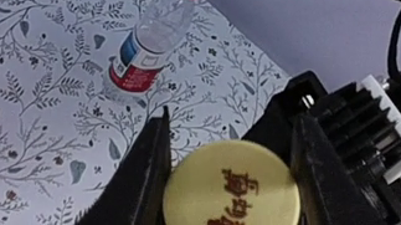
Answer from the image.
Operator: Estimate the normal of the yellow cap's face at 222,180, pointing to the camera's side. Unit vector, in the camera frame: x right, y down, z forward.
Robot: [-0.08, -0.43, -0.90]
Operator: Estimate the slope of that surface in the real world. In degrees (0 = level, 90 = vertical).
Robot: 31 degrees
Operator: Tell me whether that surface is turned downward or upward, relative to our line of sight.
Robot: up
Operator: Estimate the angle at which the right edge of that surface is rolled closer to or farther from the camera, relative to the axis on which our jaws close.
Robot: closer by 1 degree
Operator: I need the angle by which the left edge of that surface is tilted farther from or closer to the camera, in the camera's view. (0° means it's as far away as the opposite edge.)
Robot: farther by 2 degrees
